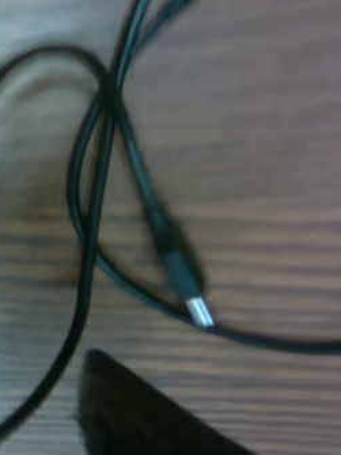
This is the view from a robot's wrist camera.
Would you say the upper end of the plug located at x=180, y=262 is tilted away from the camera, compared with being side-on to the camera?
nope

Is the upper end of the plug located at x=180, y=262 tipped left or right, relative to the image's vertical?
left

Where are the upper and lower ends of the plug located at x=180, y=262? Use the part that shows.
x=153, y=202 and x=208, y=328

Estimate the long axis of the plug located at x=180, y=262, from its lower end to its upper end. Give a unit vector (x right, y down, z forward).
(-0.34, -0.90, -0.27)

